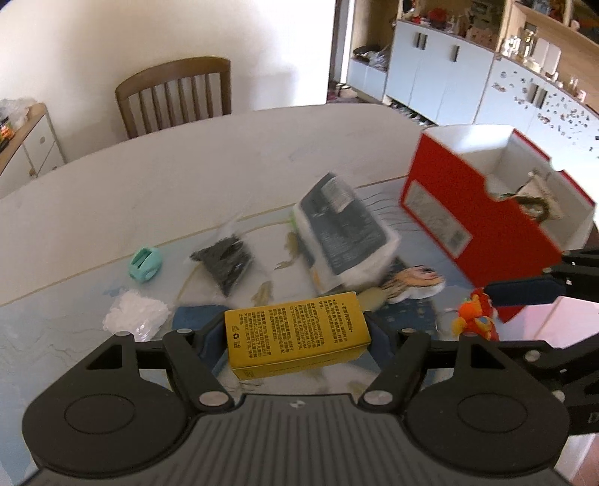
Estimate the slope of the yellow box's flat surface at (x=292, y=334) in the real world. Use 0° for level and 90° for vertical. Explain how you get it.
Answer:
Normal (right, down, forward): (0.03, -0.63, -0.78)
Up: (0.06, -0.66, -0.75)
Result: 3°
